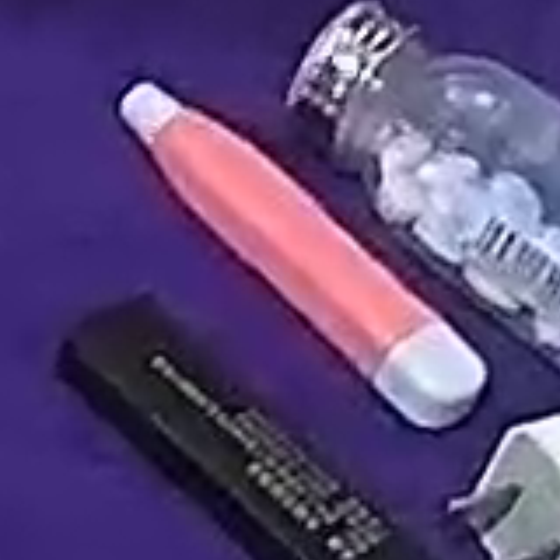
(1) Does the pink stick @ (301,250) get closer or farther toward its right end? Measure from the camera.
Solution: Closer
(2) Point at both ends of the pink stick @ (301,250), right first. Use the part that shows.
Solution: (472,413) and (127,92)
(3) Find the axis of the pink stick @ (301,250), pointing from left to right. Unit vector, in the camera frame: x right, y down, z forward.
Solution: (0.66, 0.62, -0.42)
